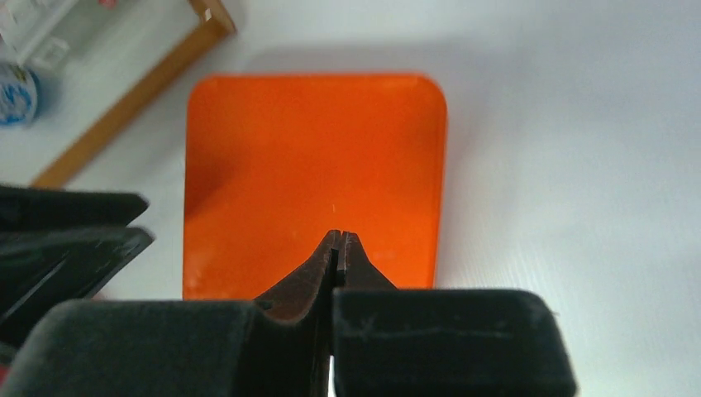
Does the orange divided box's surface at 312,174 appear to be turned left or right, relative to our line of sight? Left.
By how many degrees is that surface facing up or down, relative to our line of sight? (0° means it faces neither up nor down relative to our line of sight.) 1° down.
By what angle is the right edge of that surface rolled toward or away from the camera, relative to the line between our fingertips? 14° toward.
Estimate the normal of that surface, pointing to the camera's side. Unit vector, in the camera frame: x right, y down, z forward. (-0.26, 0.07, -0.96)
